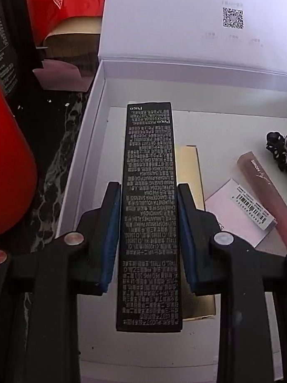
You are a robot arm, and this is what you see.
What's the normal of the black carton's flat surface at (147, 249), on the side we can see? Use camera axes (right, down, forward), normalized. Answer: [-0.02, -0.32, -0.95]
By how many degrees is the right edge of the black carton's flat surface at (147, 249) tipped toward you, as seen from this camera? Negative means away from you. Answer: 1
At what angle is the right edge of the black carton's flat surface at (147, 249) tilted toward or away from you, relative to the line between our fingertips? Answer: Toward me by 2°.
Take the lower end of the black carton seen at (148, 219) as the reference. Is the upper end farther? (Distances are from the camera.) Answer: Yes.
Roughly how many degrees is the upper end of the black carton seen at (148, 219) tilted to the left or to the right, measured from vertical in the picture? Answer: 0°.
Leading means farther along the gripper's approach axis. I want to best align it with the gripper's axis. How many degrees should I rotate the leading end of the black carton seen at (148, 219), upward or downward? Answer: Turn it downward by 40°.
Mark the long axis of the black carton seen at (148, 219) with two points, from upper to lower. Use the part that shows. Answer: (148, 102) and (148, 333)
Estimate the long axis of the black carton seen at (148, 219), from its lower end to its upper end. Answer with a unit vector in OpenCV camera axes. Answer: [0.01, -0.94, 0.33]
